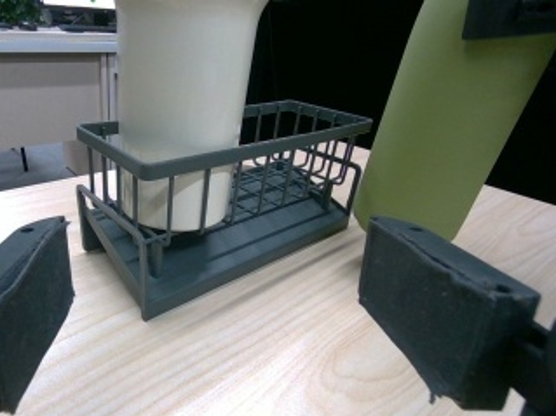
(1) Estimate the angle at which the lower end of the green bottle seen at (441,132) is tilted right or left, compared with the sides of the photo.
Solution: 23 degrees left
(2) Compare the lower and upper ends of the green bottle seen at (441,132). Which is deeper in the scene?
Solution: lower
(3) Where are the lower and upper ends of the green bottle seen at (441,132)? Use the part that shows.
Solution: (397,238) and (496,1)
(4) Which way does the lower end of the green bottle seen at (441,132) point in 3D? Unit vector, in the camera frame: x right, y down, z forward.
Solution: (-0.19, 0.87, 0.45)
